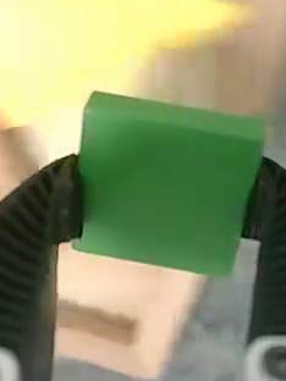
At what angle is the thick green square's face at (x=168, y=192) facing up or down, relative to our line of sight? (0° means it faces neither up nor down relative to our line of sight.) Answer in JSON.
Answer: {"direction": "down", "degrees": 31}
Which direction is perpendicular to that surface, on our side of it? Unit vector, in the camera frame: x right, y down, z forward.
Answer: x=-0.09, y=0.51, z=-0.85
